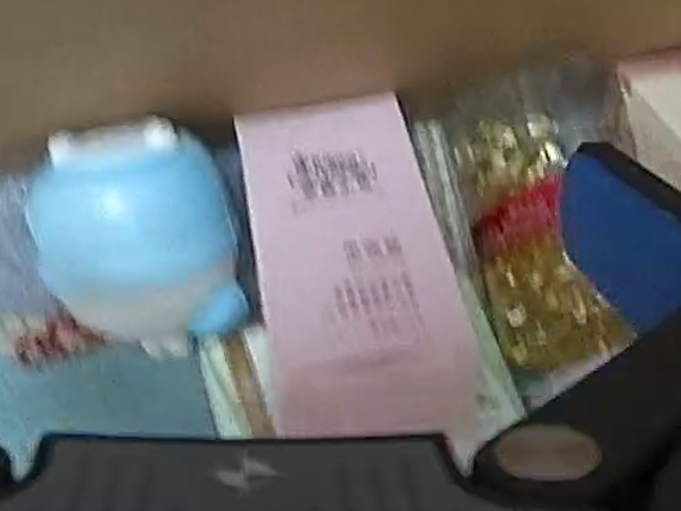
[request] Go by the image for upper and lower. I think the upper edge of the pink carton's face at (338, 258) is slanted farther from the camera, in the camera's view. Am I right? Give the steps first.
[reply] Normal (right, down, forward): x=-0.05, y=-0.68, z=-0.73
Result: Yes
